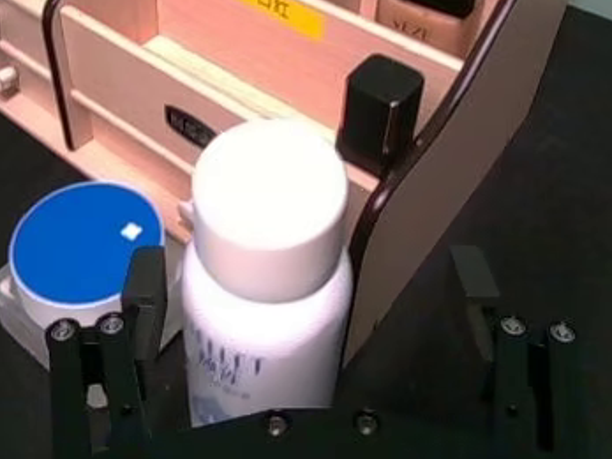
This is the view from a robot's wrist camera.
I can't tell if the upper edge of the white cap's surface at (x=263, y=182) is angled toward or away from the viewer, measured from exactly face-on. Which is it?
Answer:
Away from the viewer
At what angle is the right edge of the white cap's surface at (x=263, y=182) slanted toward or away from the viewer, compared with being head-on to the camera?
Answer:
0 degrees
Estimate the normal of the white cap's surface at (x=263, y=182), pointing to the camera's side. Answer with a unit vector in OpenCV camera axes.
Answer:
x=0.05, y=-0.47, z=-0.88
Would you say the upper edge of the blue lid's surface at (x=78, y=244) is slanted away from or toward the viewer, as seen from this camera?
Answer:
Away from the viewer
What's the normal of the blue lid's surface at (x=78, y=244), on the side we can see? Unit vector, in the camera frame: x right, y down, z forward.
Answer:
x=0.04, y=-0.61, z=-0.79
